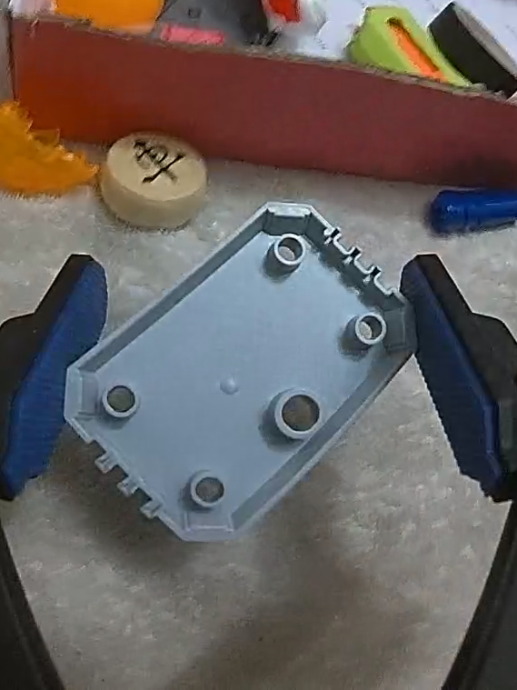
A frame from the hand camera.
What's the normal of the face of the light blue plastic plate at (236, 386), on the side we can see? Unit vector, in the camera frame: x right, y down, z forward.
[0.18, -0.23, -0.96]

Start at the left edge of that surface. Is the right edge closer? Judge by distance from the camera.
No.

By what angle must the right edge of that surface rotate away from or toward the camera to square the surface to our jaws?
Turn it toward the camera by 9 degrees.

